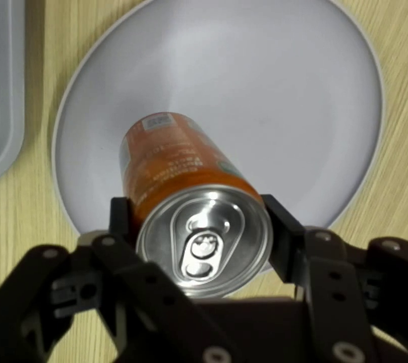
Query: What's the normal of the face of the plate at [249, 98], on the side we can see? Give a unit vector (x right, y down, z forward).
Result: x=0.28, y=0.47, z=-0.84
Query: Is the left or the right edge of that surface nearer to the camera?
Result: the left edge
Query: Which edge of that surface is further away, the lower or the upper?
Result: the lower edge
